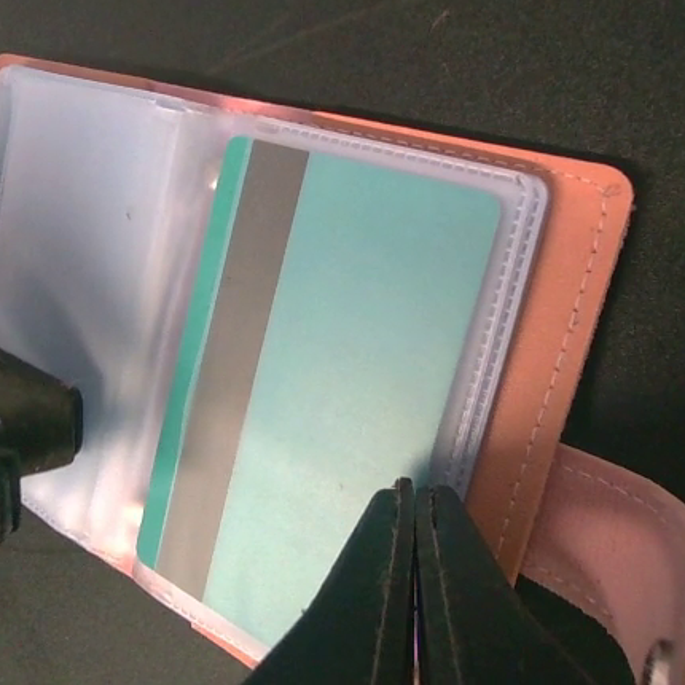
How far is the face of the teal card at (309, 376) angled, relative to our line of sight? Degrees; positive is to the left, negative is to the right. 34
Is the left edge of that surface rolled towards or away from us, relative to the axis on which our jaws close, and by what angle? Away by 25 deg.
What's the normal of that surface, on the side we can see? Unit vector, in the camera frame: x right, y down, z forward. x=-0.52, y=0.05, z=-0.85
